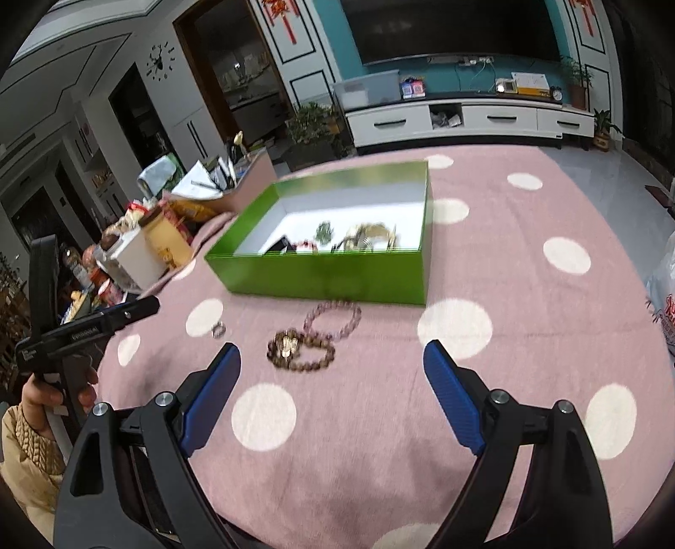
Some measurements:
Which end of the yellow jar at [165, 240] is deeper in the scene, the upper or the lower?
Lower
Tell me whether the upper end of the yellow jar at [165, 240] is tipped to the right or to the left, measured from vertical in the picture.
Left
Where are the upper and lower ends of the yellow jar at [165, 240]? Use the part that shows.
[145, 214] and [185, 265]
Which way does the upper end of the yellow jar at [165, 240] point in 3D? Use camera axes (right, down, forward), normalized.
x=-0.39, y=-0.70, z=-0.60
